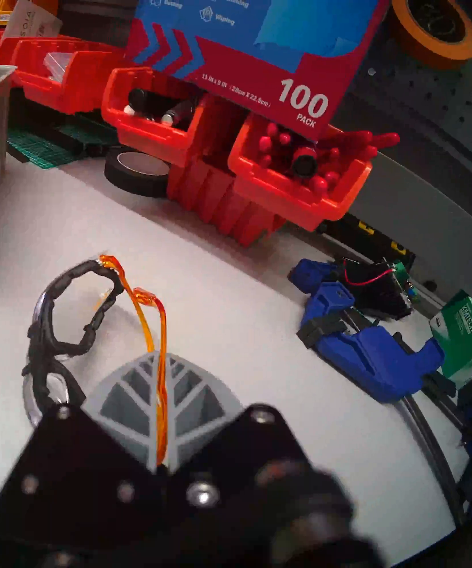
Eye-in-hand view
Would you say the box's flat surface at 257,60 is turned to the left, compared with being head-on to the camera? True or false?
true
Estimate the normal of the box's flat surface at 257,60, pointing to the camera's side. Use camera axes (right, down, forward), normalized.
(-0.30, 0.57, -0.77)
